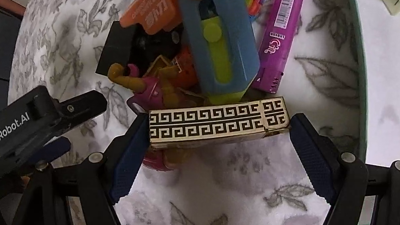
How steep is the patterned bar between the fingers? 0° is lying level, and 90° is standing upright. 25°
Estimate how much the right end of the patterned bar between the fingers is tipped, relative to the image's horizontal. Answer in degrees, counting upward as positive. 7
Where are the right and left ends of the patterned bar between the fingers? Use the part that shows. (289,114) and (149,130)
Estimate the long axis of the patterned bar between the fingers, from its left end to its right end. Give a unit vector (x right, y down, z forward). [0.99, -0.10, -0.04]
